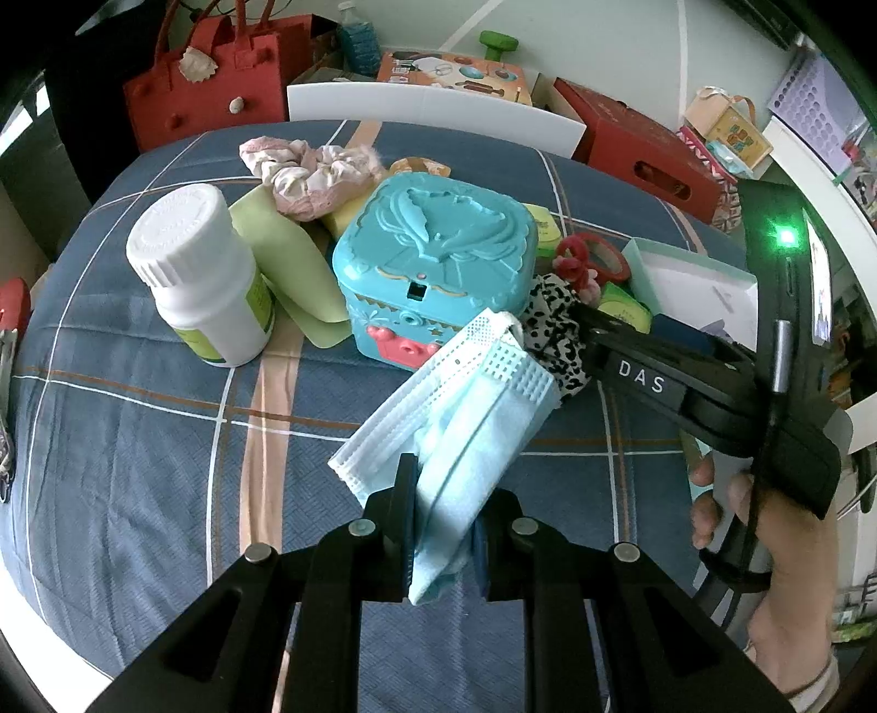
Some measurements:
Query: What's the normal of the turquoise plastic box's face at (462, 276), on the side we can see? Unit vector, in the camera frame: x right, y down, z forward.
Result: (0.11, -0.37, -0.92)
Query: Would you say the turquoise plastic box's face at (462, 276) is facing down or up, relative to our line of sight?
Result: up
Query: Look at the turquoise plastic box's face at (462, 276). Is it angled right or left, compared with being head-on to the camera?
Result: right
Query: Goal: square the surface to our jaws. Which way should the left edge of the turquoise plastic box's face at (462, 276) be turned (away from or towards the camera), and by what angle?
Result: turn it away from the camera by 5 degrees
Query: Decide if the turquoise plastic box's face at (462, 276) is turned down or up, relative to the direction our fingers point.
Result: up
